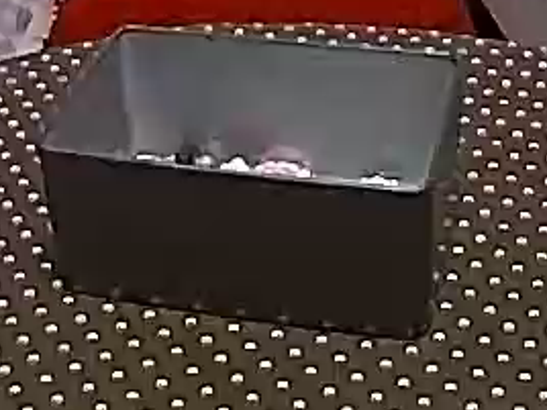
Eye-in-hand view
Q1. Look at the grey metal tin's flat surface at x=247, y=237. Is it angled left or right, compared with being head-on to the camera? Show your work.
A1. Normal (right, down, forward): (-0.25, 0.58, -0.77)
Result: left

